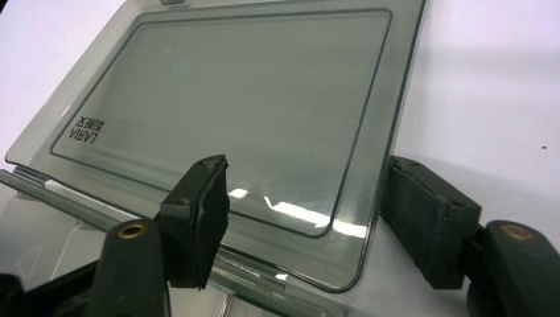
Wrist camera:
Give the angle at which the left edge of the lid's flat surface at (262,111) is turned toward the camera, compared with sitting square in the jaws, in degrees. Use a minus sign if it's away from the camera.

-21

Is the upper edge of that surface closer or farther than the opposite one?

Farther.

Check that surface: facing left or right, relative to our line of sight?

Left.

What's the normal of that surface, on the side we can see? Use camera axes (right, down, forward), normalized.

[-0.35, -0.35, -0.87]

